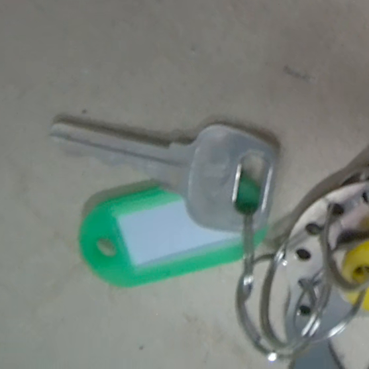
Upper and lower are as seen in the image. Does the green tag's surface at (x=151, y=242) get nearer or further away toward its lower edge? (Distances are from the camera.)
further away

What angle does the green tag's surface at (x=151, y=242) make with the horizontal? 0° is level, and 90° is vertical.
1°

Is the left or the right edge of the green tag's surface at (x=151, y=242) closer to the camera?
right

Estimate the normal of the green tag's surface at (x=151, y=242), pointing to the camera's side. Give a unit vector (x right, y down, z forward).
x=-0.43, y=0.65, z=-0.63

